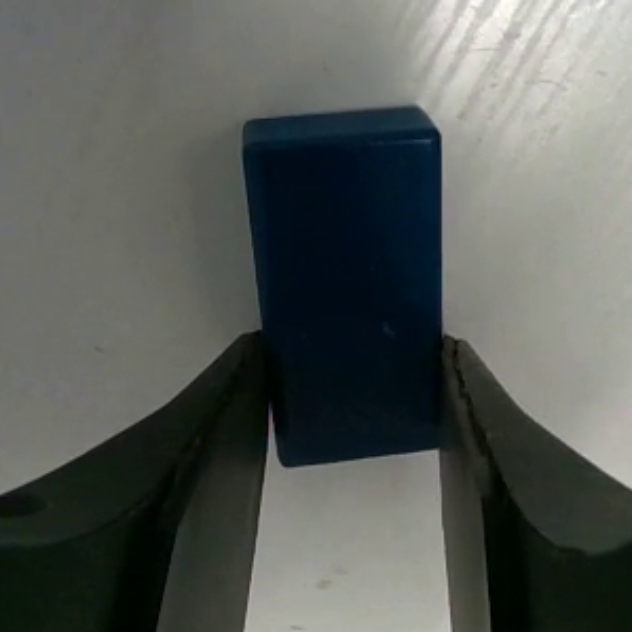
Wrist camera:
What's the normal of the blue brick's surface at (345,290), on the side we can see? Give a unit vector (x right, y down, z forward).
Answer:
(0.05, 0.51, -0.86)
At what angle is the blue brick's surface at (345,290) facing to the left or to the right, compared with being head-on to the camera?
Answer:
right by 5°
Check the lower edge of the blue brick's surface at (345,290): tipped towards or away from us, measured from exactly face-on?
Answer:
away
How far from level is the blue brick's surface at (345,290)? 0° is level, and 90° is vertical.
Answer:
3°
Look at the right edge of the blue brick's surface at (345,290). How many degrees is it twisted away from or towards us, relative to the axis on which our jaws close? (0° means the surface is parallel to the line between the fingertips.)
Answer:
away by 8°
